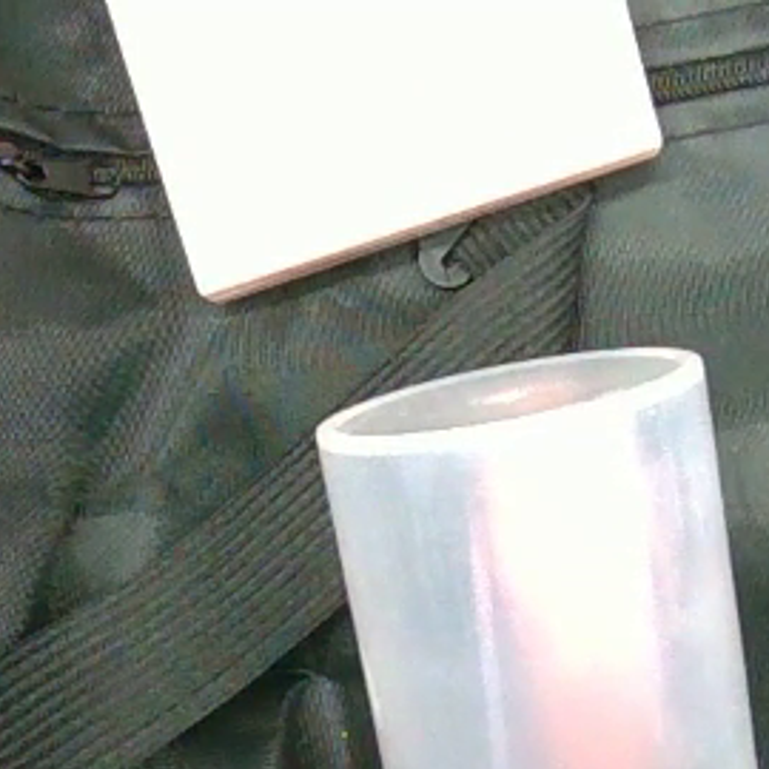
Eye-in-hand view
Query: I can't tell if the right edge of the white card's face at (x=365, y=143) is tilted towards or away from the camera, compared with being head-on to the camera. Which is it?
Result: towards
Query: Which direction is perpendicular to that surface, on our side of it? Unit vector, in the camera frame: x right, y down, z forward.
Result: [-0.13, -0.03, -0.99]
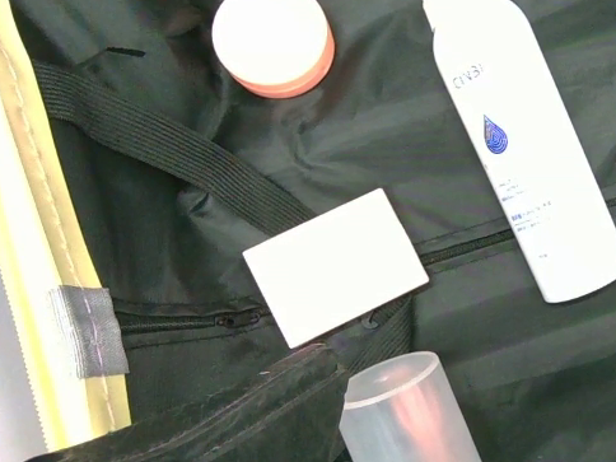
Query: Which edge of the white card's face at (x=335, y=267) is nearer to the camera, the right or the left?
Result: right
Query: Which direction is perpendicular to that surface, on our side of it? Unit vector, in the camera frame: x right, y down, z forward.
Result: [-0.22, -0.13, -0.97]
